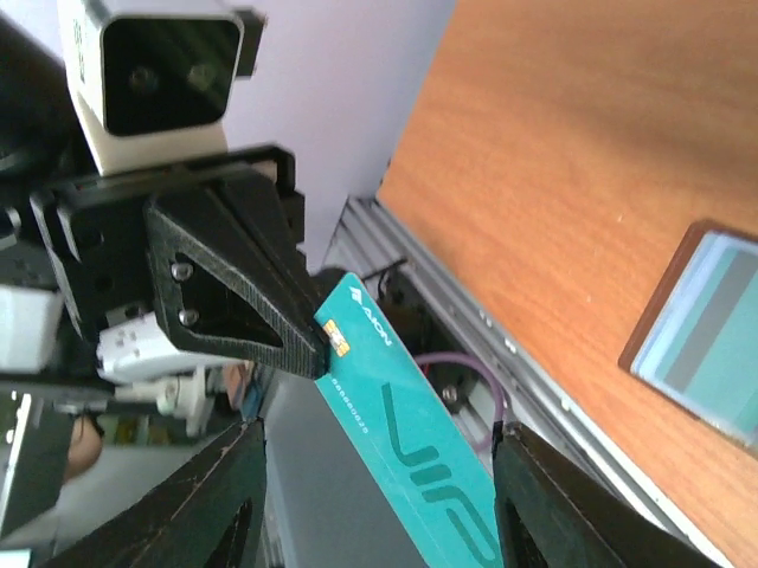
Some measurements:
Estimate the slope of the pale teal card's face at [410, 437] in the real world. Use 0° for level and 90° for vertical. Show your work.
Normal (right, down, forward): x=-0.67, y=0.30, z=-0.68
Up: x=-0.86, y=-0.17, z=-0.49
Result: 31 degrees
